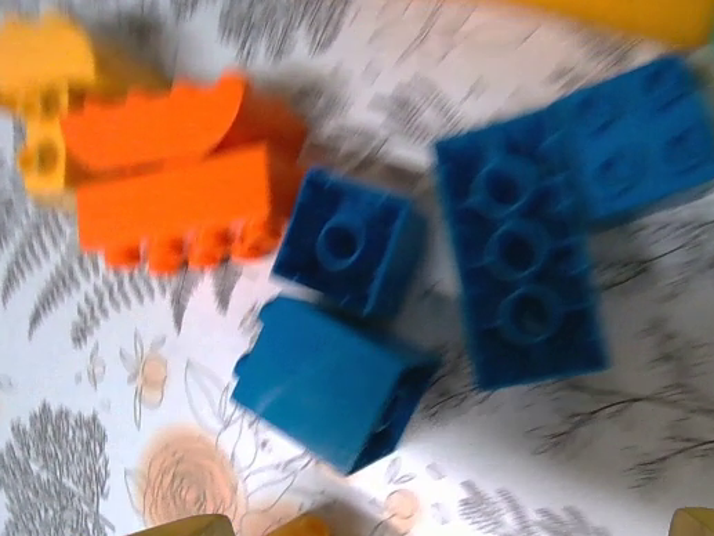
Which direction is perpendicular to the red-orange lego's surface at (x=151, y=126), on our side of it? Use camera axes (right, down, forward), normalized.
[-0.42, -0.14, -0.90]
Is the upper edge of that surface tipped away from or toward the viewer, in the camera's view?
Away from the viewer.
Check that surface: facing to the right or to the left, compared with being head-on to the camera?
To the left.
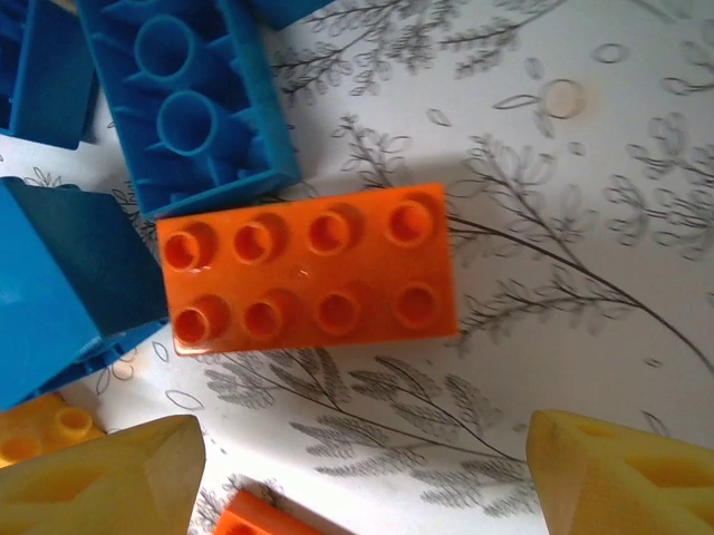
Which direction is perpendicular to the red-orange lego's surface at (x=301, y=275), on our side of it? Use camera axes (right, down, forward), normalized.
[-0.16, 0.09, -0.98]
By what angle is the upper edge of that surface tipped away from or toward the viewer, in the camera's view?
Toward the viewer by 6°.
